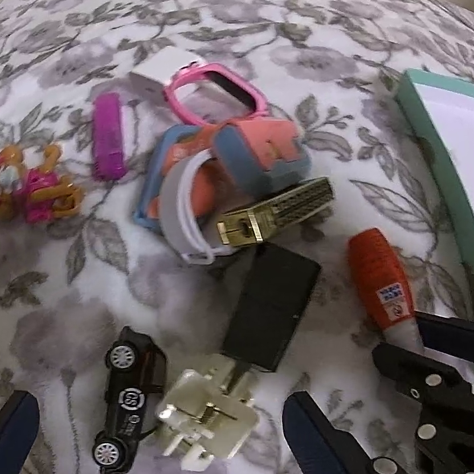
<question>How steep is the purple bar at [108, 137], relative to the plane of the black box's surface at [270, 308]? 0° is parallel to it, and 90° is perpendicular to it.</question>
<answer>6°</answer>
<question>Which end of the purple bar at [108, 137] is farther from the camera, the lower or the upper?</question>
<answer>The upper end</answer>
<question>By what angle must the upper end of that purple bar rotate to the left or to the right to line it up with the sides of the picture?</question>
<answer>Turn it to the right by 1°</answer>
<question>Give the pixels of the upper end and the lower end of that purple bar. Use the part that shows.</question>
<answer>[107, 92] and [109, 181]</answer>
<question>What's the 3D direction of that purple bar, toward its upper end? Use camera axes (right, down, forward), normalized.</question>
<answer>x=-0.18, y=-0.88, z=0.43</answer>
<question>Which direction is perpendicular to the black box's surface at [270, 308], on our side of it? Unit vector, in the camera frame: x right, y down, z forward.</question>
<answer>x=0.01, y=-0.34, z=-0.94</answer>
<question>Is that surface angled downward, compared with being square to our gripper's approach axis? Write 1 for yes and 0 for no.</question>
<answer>0</answer>
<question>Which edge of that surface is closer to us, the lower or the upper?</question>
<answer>The lower edge</answer>
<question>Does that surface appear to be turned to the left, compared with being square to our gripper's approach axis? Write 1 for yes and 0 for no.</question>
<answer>1</answer>
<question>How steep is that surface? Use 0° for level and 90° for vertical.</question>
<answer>6°</answer>
